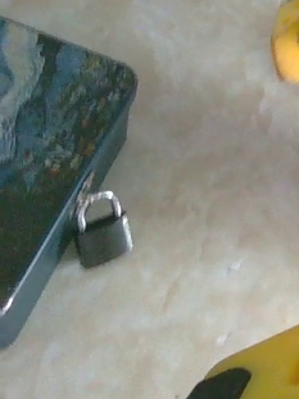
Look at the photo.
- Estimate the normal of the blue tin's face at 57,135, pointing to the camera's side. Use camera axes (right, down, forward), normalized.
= [0.09, -0.42, -0.90]
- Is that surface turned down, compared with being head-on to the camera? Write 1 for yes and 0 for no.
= 0
